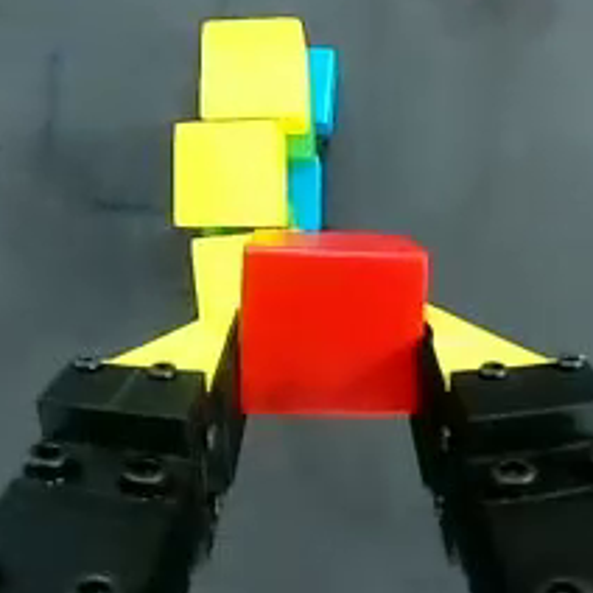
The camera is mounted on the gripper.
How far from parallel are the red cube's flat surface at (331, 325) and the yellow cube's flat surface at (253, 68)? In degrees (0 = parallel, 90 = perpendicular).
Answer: 4°
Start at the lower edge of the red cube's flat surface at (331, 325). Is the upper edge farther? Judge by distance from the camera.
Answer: no
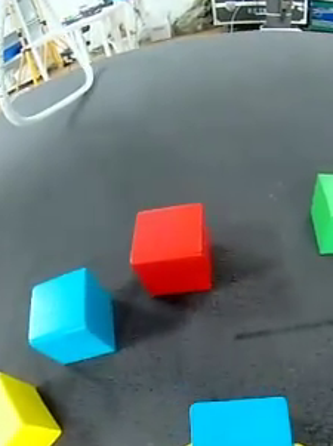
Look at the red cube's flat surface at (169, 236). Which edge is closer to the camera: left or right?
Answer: right
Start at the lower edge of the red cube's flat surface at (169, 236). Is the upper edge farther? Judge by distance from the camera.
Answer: yes
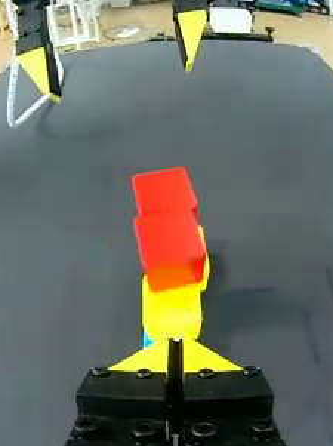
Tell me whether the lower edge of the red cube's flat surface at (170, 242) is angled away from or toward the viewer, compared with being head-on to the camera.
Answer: toward
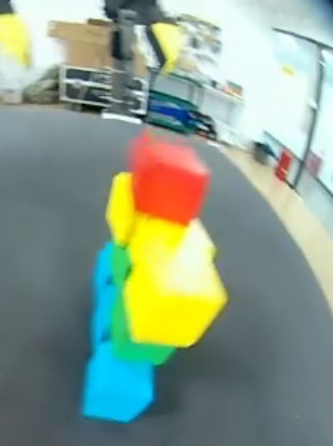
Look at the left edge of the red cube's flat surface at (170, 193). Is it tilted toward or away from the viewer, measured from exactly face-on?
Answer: toward
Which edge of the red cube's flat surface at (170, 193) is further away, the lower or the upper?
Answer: lower
